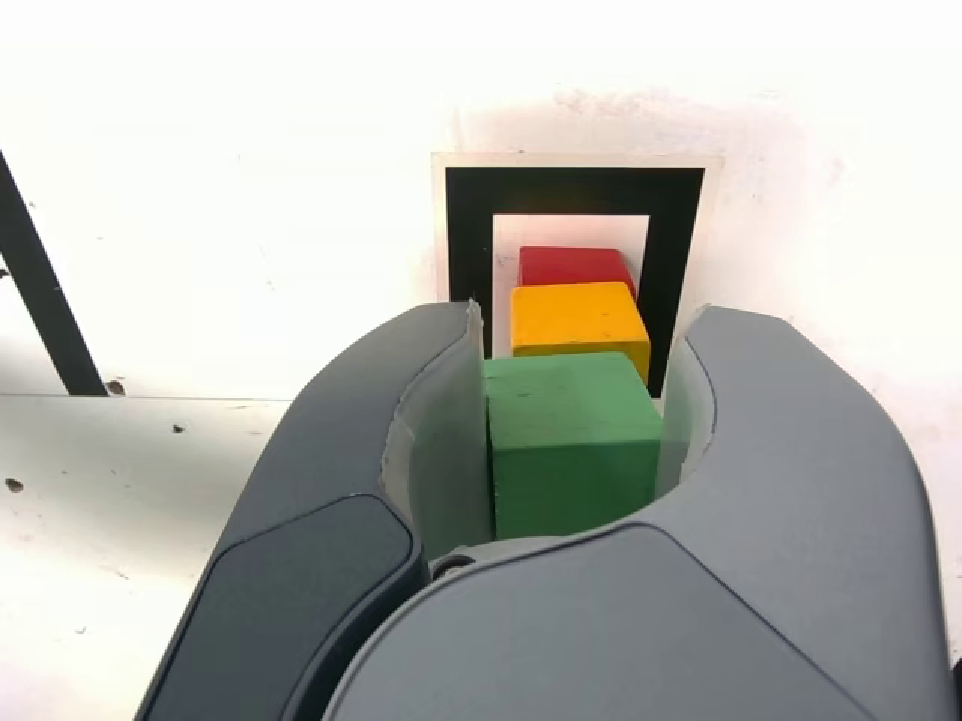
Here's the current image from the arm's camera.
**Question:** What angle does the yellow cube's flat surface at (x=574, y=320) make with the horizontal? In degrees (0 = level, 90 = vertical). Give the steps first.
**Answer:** Normal (right, down, forward): [-0.07, -0.84, -0.54]
Up: [-0.03, 0.53, -0.85]
Result: 89 degrees.

